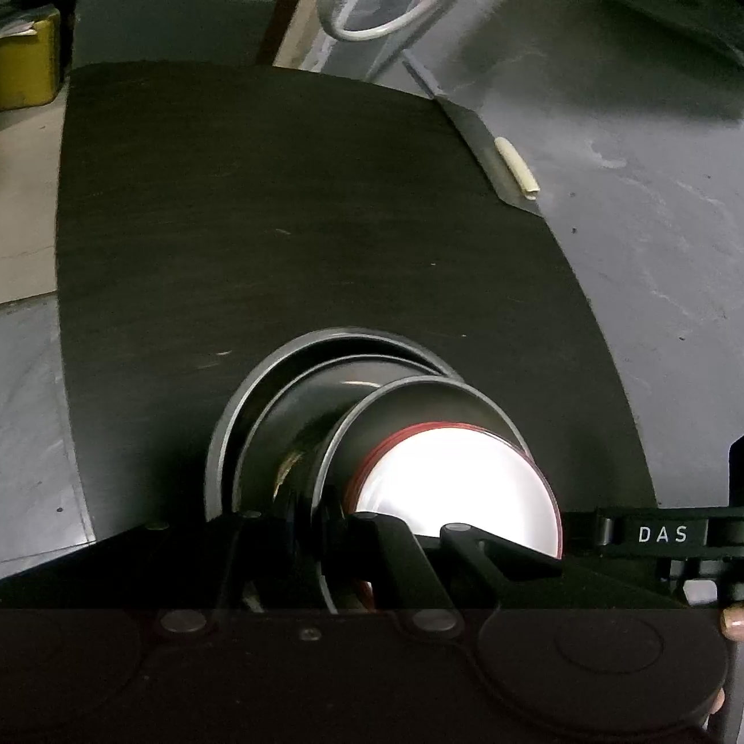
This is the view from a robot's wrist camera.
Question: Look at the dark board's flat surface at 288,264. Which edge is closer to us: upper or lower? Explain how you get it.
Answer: Normal (right, down, forward): (0.48, -0.36, -0.80)
Result: lower

